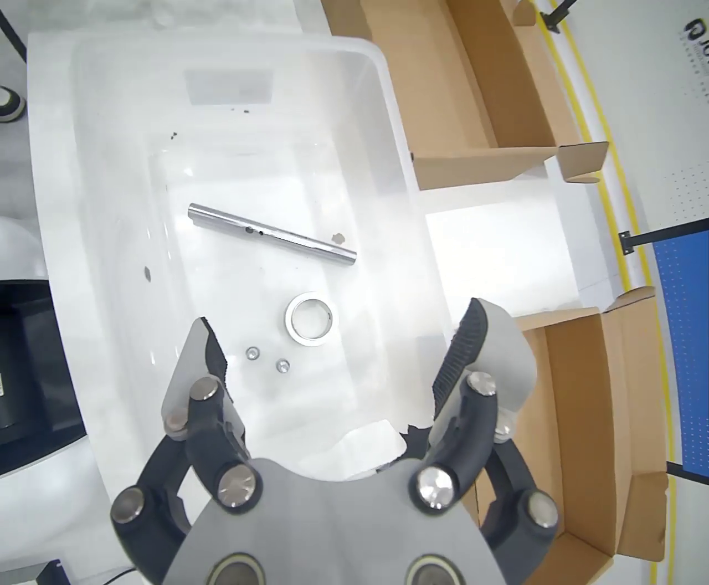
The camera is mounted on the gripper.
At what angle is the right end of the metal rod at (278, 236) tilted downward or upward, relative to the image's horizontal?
16 deg down
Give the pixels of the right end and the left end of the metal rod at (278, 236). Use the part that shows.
(356, 258) and (187, 210)
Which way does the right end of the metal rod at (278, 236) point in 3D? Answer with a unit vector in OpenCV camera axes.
[0.93, 0.25, 0.28]
